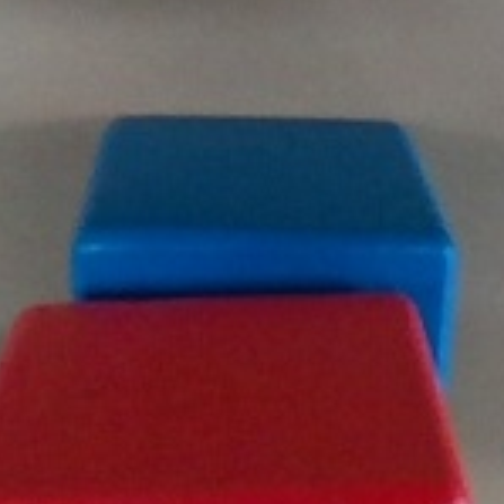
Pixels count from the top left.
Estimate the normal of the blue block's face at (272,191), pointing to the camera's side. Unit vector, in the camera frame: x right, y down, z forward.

[0.04, -0.90, -0.43]

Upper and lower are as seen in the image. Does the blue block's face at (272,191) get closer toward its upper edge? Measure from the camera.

Nope

